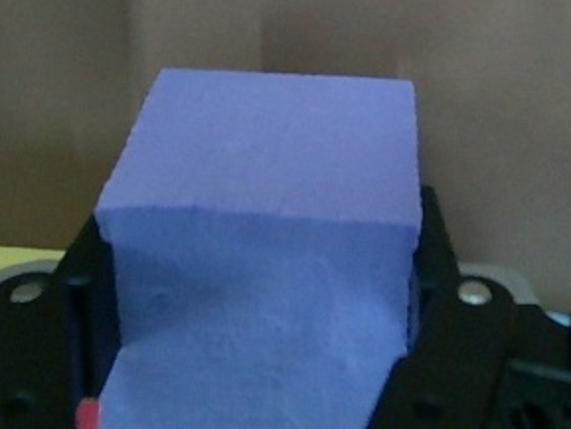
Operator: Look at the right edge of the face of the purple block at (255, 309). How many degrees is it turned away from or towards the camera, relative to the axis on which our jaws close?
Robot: towards the camera by 3°
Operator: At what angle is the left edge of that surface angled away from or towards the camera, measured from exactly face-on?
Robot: away from the camera by 8°
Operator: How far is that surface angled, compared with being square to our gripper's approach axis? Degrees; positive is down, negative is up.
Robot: 9
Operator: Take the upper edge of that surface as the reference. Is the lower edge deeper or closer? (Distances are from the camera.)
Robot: deeper
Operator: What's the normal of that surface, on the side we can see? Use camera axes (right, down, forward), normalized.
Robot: [-0.08, 0.53, -0.85]
